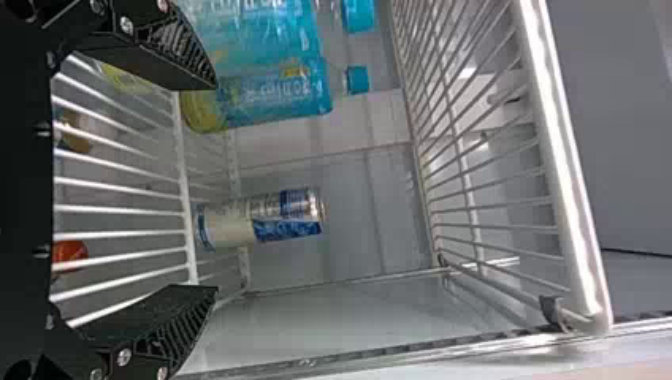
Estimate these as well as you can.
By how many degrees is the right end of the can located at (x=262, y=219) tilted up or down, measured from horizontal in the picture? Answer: Up by 10 degrees.
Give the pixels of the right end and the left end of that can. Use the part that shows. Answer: (x=324, y=208) and (x=194, y=231)
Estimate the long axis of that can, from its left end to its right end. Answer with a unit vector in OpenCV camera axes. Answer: (0.98, -0.18, -0.02)
